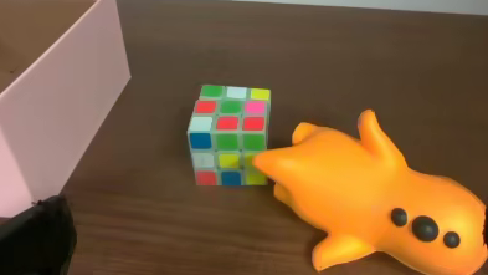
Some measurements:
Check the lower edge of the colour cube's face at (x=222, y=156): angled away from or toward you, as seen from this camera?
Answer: Away from me
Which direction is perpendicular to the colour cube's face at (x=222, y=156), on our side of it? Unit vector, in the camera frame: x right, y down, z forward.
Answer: x=-0.06, y=0.67, z=-0.74
